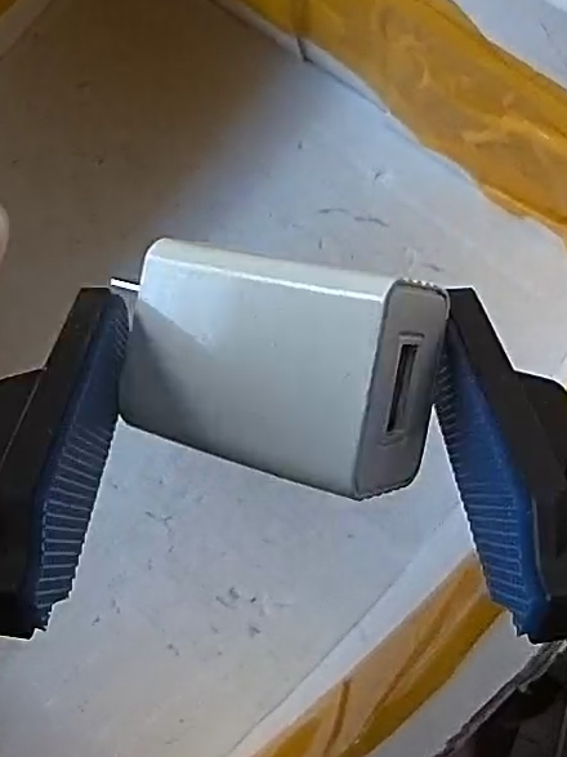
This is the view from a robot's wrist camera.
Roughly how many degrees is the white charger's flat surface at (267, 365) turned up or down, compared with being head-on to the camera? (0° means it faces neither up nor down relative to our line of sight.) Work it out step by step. Normal (right, down, forward): (-0.51, 0.11, -0.85)
Result: Down by 7°.
